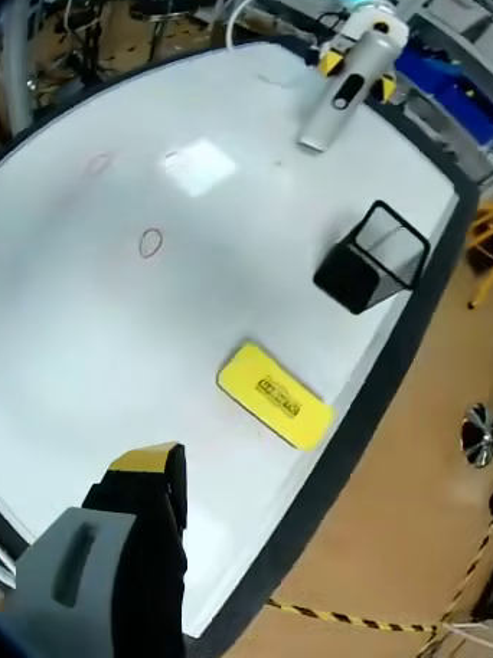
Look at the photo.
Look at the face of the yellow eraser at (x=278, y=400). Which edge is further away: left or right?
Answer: The right edge.
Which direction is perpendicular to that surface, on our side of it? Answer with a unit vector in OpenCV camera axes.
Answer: x=0.18, y=-0.25, z=-0.95
